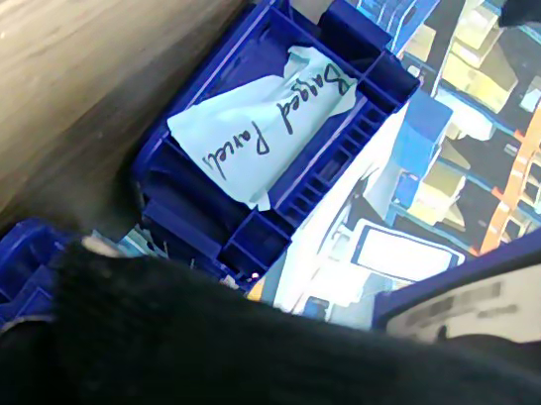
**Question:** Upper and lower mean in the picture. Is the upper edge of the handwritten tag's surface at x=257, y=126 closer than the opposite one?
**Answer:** No

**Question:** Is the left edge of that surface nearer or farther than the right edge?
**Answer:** Nearer

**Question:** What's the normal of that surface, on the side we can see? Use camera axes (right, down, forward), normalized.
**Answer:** (0.30, -0.22, -0.93)

